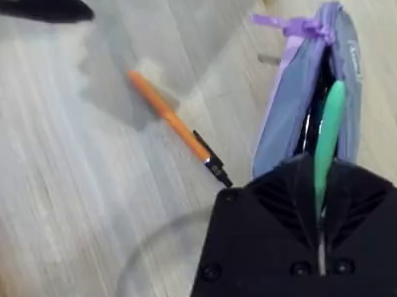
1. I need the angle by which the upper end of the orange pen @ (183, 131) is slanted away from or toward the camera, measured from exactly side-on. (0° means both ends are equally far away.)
15 deg away
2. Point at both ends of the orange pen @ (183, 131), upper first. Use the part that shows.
(129, 72) and (232, 184)
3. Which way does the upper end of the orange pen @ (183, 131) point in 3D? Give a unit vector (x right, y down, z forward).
x=-0.64, y=-0.74, z=0.20
